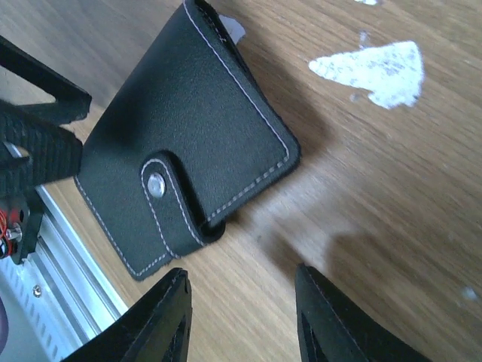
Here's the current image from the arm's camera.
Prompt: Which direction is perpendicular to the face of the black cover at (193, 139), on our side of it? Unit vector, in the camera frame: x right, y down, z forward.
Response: x=-0.51, y=0.16, z=-0.85

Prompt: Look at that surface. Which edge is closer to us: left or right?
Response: Right

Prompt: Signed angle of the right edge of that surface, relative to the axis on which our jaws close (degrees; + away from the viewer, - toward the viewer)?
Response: -30

